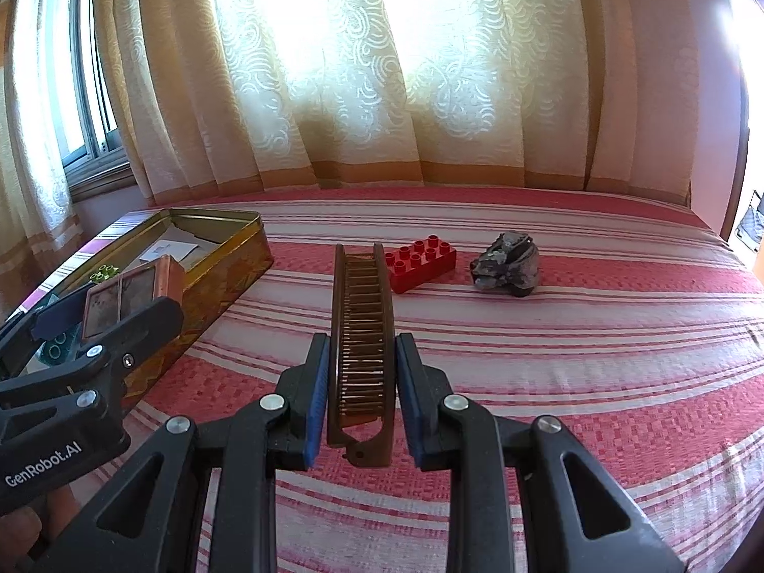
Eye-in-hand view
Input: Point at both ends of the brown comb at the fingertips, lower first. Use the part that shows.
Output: (360,468) and (362,243)
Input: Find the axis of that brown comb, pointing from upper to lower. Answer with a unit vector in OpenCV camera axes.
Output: (0.03, 0.82, -0.58)
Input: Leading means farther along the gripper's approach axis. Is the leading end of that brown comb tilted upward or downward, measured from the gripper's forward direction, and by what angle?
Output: 35° up
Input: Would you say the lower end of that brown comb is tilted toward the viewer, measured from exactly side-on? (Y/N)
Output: Y
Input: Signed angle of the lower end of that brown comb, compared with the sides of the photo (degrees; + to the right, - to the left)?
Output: 0
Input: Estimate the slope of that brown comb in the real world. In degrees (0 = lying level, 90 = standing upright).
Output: 16°
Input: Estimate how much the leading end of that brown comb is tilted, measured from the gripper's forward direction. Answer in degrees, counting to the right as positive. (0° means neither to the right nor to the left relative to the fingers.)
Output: 1
